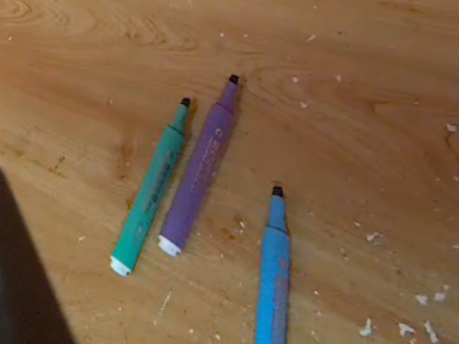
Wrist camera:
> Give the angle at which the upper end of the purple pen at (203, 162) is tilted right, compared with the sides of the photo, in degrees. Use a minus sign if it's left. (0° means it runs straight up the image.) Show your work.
Ends: upper (238, 76); lower (167, 253)
Result: 22
